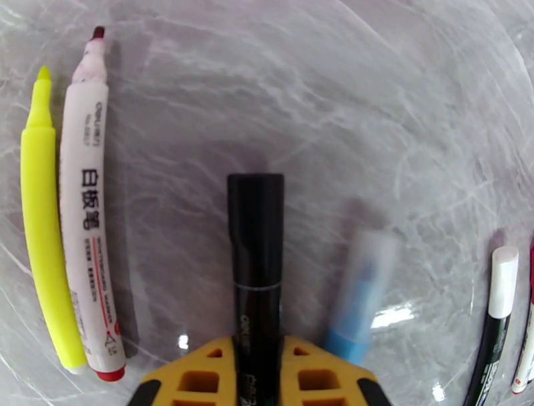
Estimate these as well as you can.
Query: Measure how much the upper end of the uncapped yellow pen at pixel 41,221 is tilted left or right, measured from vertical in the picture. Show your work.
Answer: Ends: upper 51,66; lower 78,372
Result: 5° left
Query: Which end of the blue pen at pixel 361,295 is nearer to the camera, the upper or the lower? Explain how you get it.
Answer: Ends: upper 377,228; lower 340,360
Axis, lower to upper (right, down, forward): (0.16, -0.98, -0.07)
Result: Upper
